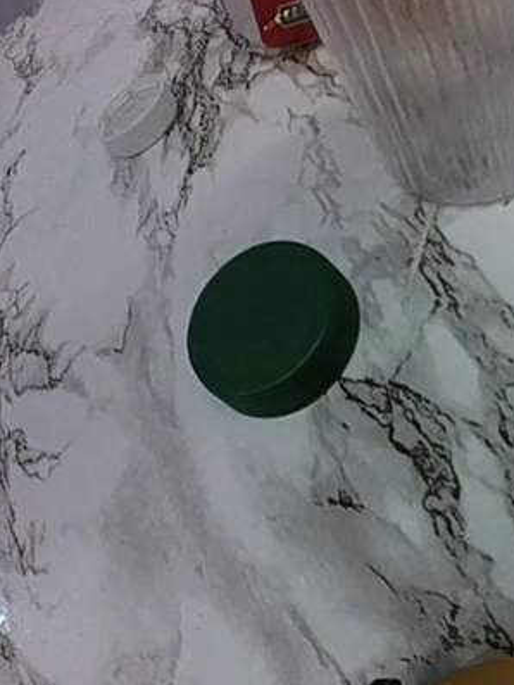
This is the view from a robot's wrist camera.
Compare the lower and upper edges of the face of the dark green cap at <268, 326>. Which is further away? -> upper
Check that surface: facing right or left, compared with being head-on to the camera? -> left
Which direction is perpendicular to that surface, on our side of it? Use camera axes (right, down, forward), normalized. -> [-0.50, -0.37, -0.78]
